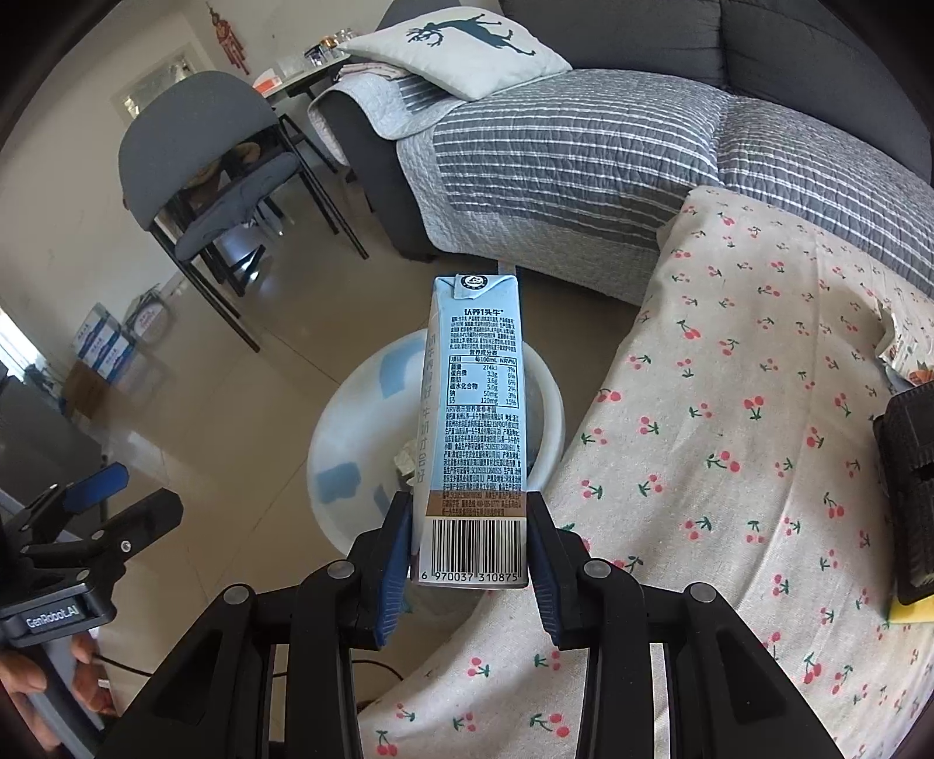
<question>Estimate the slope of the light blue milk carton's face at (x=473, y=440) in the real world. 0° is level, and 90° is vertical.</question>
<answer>18°.</answer>
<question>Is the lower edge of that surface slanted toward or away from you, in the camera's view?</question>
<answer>Toward.</answer>
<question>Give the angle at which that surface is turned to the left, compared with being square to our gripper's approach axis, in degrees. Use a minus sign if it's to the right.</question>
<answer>2</answer>
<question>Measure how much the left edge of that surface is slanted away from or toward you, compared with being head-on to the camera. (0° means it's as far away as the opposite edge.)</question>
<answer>1° away.</answer>
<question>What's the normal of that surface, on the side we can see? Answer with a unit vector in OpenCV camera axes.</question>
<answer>(-0.03, -0.46, -0.89)</answer>
